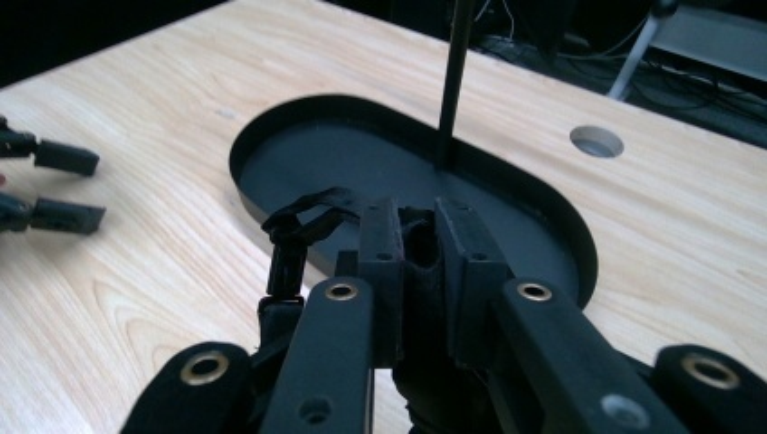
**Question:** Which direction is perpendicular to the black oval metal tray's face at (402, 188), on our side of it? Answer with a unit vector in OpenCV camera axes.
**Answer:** (0.00, -0.64, -0.77)

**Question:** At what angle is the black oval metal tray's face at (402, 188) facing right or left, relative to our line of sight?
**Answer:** 2 degrees right

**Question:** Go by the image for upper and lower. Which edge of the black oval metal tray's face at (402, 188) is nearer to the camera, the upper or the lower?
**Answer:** the lower edge

